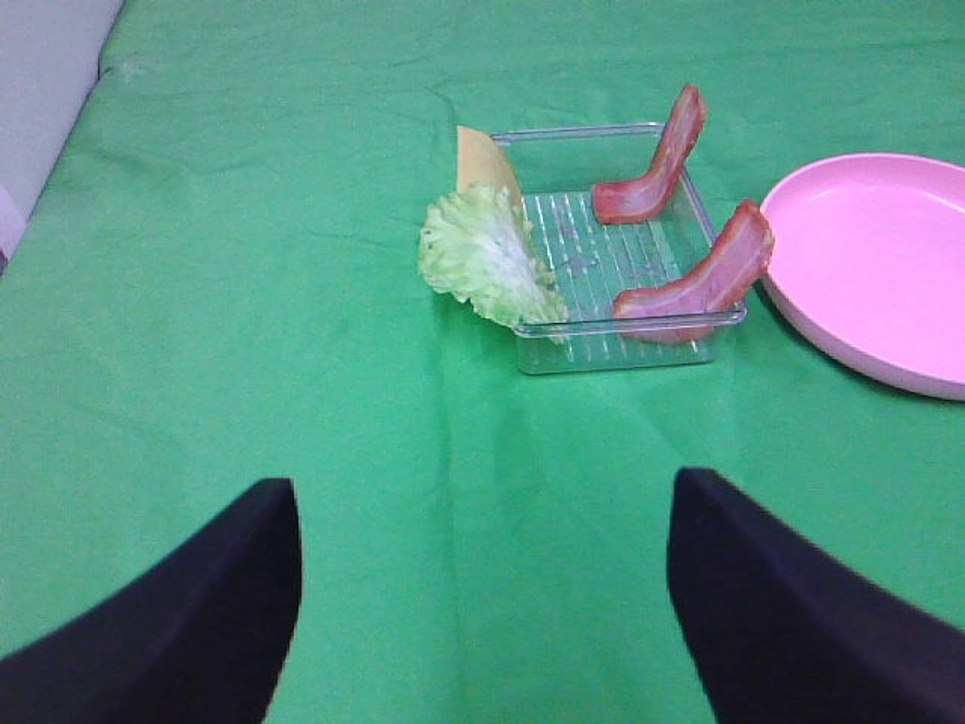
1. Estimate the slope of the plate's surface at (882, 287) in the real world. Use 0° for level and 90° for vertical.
2°.
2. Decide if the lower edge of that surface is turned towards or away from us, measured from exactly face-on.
Towards us.
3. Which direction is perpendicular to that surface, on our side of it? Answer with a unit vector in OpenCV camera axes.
(0.02, -0.60, -0.80)
